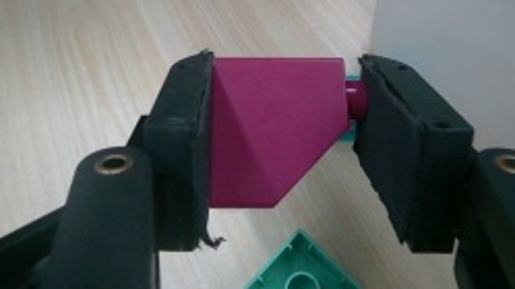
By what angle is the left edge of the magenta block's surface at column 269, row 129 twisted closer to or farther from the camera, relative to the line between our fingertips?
1 degree farther from the camera.
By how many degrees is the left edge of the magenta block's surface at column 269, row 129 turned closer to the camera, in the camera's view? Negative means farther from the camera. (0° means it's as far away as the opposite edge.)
2
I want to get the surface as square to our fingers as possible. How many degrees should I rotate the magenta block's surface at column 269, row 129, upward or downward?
Turn it 28 degrees downward.
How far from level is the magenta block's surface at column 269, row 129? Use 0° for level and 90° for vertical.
21 degrees.
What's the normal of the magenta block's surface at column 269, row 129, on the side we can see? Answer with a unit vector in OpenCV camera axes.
[0.01, 0.01, -1.00]
